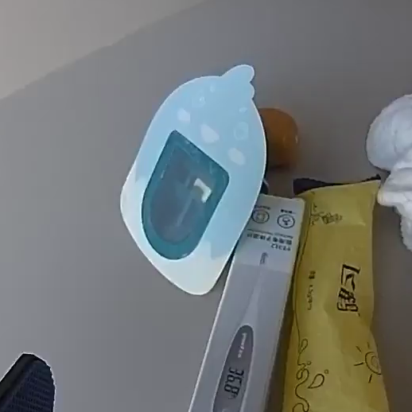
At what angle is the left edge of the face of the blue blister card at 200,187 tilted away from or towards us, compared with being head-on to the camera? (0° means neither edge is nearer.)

36° away from us

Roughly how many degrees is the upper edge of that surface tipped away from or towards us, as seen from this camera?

4° towards us

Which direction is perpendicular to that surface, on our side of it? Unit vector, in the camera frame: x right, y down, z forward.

x=-0.57, y=0.09, z=-0.81

